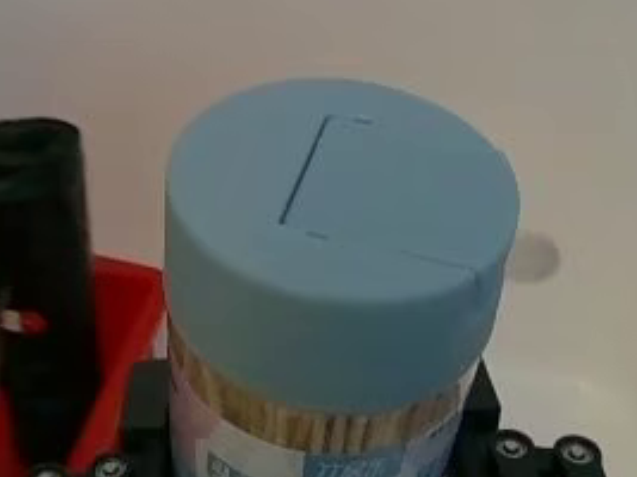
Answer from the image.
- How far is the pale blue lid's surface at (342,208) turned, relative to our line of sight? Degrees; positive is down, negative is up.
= -49
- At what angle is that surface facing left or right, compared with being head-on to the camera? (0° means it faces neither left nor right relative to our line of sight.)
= right by 8 degrees
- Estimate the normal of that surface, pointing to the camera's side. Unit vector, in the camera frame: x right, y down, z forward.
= x=0.07, y=-0.74, z=-0.67
